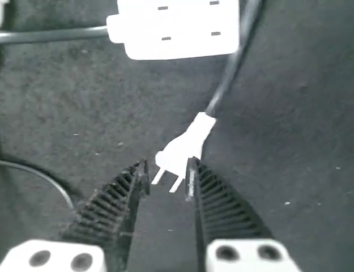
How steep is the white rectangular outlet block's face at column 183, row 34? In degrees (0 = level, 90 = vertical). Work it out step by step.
Normal (right, down, forward): [0.01, 0.48, -0.88]
Up: [-0.01, 0.43, -0.90]
Result: 4°.
